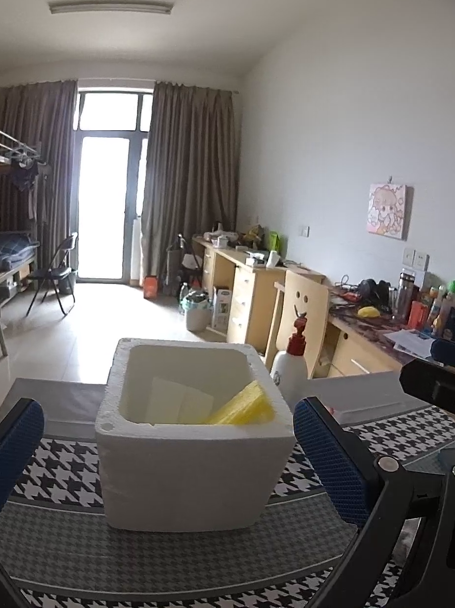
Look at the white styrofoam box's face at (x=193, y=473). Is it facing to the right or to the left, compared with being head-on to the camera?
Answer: To the right.
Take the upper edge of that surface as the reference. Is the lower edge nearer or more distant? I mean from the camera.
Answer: More distant.
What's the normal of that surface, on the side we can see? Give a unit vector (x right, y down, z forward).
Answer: (0.21, 0.32, -0.92)
